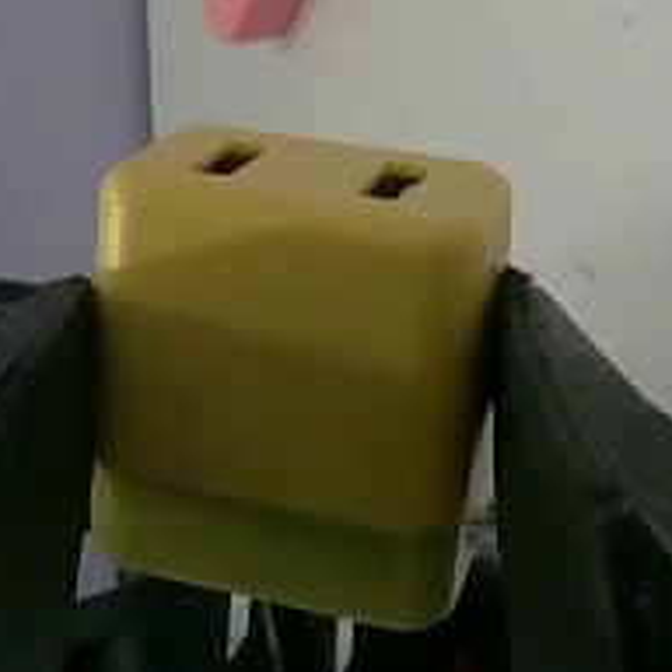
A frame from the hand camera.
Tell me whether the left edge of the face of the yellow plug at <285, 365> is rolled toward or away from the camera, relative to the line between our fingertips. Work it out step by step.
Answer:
Normal (right, down, forward): (-0.20, 0.30, -0.93)
Line between the fingertips: (1.00, 0.00, -0.02)
Result: away
